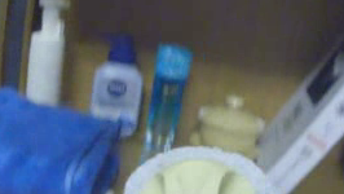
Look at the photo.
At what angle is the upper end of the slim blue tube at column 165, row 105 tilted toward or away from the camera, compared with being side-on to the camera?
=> 24 degrees toward the camera.
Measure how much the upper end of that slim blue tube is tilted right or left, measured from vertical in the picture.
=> 12 degrees right.
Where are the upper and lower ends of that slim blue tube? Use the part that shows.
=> column 178, row 45 and column 152, row 166
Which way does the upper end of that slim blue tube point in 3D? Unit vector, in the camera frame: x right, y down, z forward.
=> x=0.18, y=-0.91, z=-0.36
